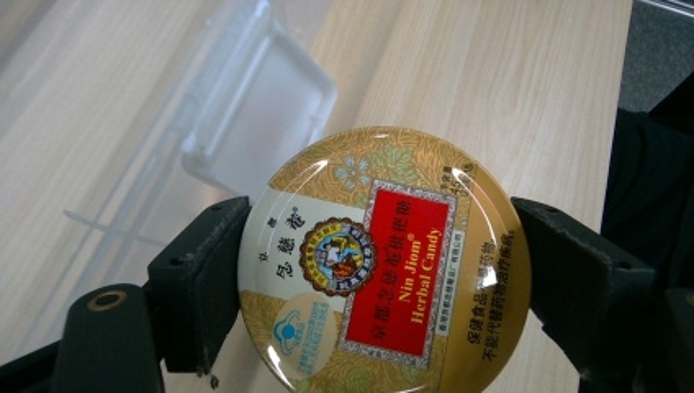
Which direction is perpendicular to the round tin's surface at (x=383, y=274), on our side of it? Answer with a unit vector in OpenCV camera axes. [-0.02, -0.10, -0.99]
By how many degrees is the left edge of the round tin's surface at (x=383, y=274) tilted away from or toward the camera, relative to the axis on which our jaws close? Away from the camera by 1°
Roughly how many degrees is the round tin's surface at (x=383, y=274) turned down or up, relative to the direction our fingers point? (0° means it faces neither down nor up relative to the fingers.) Up by 23°
